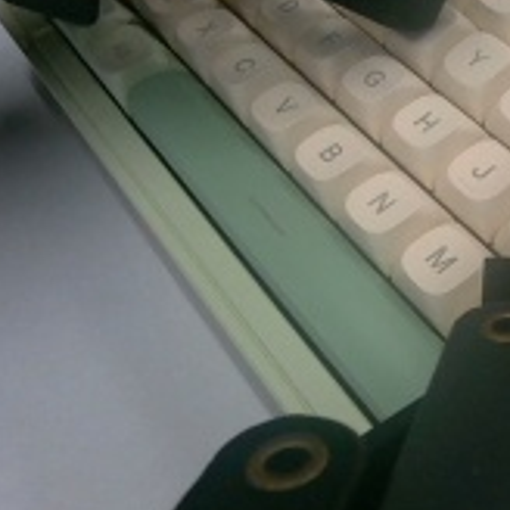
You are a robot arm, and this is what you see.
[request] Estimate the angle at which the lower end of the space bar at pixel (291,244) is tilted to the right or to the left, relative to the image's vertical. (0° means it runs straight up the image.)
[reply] Right by 40 degrees
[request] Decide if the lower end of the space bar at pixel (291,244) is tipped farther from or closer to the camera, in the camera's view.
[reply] Closer
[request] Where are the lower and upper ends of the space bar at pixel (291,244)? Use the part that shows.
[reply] (417,396) and (151,75)
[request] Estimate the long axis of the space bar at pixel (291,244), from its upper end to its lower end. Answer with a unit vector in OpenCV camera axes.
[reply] (0.46, 0.63, -0.62)
